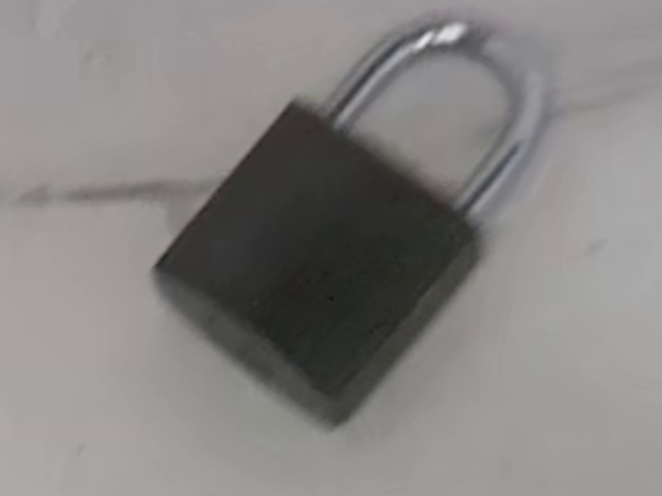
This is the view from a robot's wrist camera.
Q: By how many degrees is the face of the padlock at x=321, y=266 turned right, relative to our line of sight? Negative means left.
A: -3
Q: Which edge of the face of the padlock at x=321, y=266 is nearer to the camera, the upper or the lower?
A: Lower.
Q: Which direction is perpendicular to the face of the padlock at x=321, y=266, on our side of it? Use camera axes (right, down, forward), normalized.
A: [-0.04, -0.51, -0.86]
